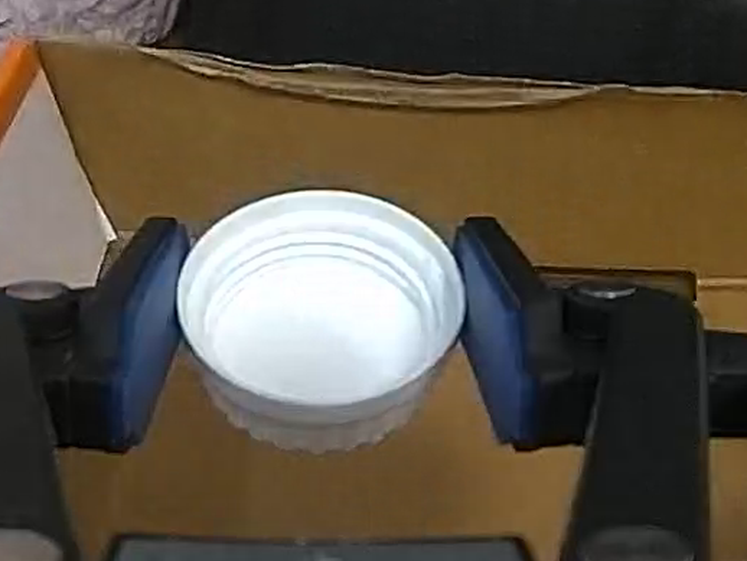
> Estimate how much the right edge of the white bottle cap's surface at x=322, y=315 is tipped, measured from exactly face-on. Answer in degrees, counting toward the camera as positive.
-1
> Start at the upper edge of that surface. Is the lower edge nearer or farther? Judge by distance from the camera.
nearer
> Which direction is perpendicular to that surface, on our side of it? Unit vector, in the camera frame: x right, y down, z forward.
(0.06, -0.47, -0.88)
